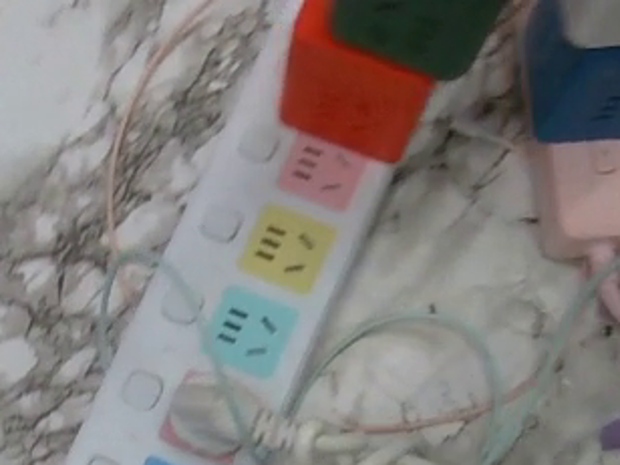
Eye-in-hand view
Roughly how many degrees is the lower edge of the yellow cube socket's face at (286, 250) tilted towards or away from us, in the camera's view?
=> 24 degrees towards
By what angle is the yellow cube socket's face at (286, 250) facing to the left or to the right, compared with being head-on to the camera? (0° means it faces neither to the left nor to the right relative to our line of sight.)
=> 5 degrees right
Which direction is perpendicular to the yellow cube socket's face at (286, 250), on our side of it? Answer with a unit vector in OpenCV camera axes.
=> x=0.10, y=-0.43, z=-0.90
